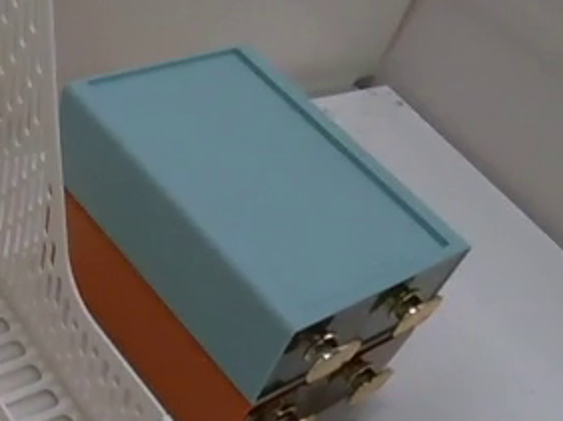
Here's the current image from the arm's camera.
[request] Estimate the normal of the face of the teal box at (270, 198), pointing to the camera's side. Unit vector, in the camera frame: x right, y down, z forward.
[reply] [0.34, -0.73, -0.59]
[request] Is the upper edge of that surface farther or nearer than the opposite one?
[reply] Farther
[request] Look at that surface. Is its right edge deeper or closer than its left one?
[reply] Deeper
